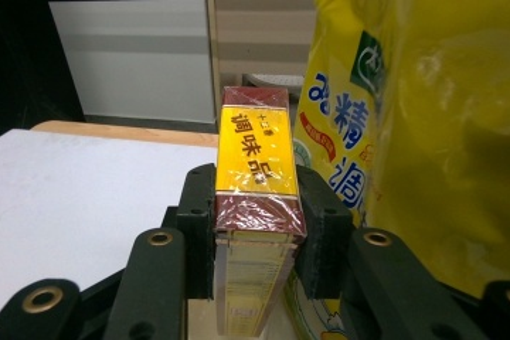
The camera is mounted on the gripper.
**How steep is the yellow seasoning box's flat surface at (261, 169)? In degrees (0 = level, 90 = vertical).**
16 degrees

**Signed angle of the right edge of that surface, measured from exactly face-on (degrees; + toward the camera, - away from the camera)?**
-9

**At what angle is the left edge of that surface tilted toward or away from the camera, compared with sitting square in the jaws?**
1 degree toward

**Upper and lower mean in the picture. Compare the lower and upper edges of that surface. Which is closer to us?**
Lower

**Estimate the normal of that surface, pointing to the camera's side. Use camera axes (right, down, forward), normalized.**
(0.11, -0.60, -0.80)

